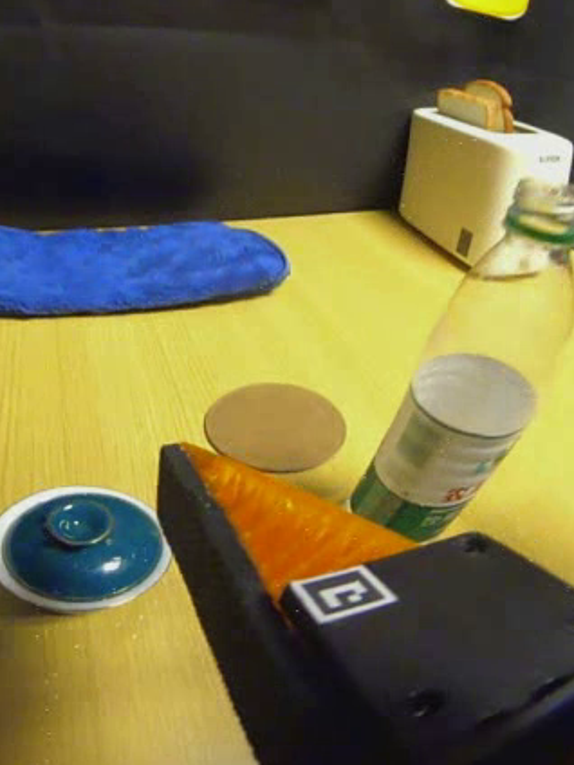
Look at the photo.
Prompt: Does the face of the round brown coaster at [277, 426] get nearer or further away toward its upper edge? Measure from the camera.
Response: Further away

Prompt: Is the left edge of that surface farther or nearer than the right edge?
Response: Nearer

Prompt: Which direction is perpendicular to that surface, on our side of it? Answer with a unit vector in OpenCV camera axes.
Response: x=0.15, y=-0.77, z=-0.62

